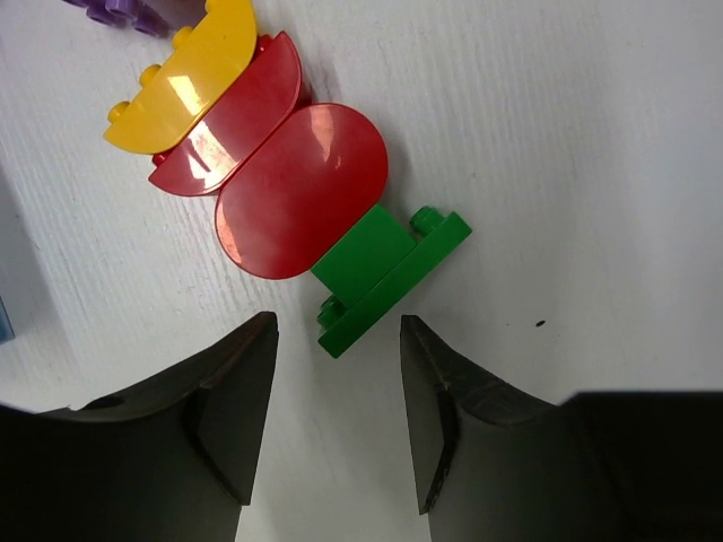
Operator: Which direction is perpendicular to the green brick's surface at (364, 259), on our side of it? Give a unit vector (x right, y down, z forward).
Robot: [0.03, 0.19, -0.98]
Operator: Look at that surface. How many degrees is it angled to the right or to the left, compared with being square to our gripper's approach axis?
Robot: 1 deg right
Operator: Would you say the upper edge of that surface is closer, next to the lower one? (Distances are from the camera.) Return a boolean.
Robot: True
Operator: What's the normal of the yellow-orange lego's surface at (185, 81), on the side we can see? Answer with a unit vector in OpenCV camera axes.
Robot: [0.01, 0.17, -0.99]
